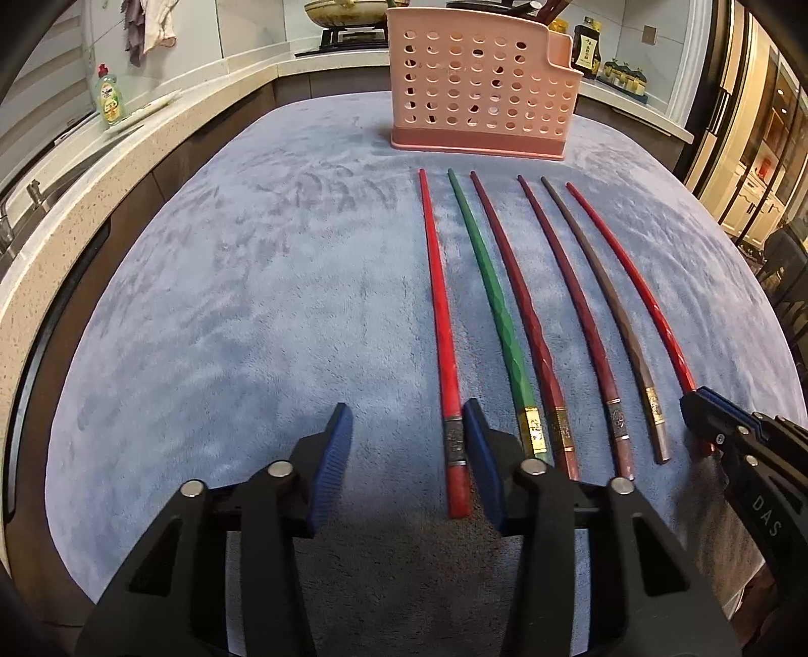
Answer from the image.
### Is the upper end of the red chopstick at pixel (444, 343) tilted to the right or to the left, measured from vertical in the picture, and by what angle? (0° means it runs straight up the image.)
6° left

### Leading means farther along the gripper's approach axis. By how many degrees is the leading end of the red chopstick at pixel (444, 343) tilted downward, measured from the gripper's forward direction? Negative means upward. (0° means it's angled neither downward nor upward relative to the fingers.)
-41

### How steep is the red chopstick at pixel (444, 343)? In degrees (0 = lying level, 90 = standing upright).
0°

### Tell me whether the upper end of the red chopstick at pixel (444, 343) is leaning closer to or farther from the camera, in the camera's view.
farther

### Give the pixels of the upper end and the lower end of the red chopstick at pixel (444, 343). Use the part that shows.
(421, 169) and (459, 518)

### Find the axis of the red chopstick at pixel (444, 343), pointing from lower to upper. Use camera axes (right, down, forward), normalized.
[-0.02, -0.83, 0.56]

